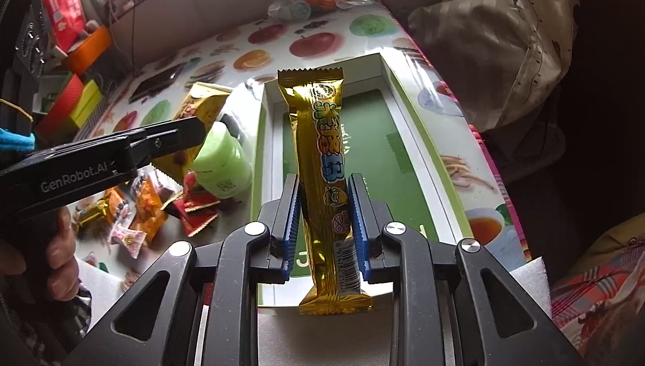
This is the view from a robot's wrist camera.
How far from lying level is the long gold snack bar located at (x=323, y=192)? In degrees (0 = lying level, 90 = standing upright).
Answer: 30°
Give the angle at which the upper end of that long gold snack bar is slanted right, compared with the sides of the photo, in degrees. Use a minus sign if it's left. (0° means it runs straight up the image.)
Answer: -7
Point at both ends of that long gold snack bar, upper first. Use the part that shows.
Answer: (x=308, y=67) and (x=339, y=315)
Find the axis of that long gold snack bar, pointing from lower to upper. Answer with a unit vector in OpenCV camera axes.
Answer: (-0.12, -0.99, 0.03)
